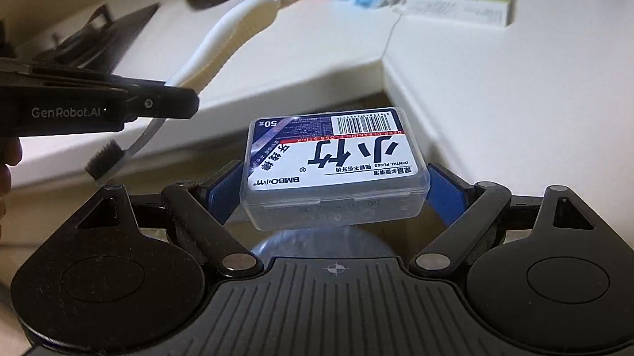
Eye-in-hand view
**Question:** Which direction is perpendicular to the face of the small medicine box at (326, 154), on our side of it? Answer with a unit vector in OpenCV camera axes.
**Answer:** [-0.08, -0.62, -0.78]

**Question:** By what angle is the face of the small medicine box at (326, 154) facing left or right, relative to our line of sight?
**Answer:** 4 deg left

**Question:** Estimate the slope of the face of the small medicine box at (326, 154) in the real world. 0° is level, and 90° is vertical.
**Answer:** 8 deg

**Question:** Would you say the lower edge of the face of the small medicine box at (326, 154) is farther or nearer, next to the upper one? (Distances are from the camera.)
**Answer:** Nearer

